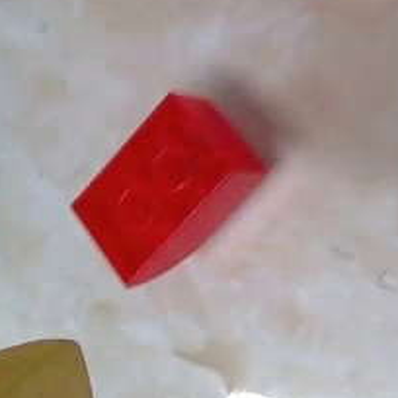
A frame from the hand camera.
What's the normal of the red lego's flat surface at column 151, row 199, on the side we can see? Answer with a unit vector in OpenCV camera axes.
x=-0.52, y=-0.03, z=-0.85
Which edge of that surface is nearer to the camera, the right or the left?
Right.
